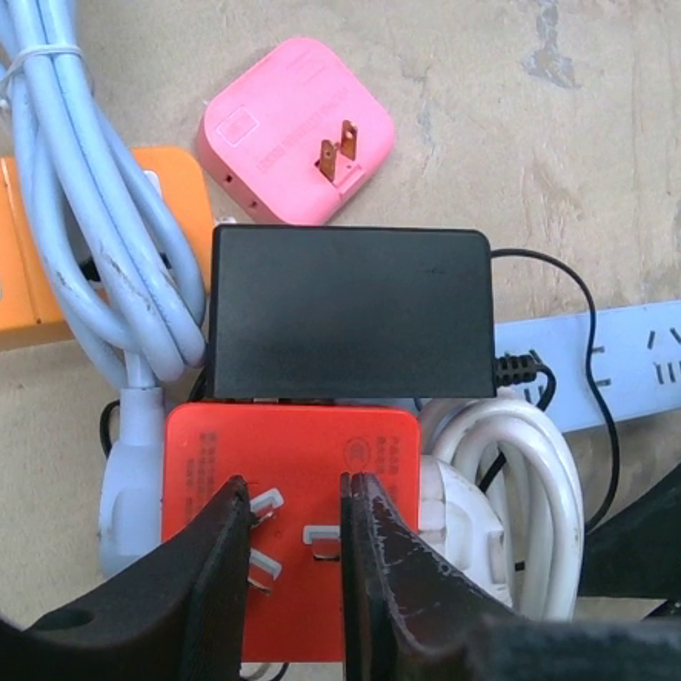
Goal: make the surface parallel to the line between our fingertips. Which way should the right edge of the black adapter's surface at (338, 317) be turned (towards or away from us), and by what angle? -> turn it towards us by 8 deg
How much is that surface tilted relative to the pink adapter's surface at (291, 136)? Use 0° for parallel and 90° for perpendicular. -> 14 deg
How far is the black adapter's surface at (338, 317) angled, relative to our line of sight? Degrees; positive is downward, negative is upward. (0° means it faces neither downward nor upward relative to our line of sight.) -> -17
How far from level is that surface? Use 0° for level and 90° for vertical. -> 14 deg
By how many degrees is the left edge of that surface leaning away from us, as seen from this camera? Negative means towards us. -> -9
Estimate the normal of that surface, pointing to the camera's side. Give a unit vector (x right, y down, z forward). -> [0.16, -0.26, -0.95]
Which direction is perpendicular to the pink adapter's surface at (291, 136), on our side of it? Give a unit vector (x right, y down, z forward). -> [0.37, -0.16, -0.91]
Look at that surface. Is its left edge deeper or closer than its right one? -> closer
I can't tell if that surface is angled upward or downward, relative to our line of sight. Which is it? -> up
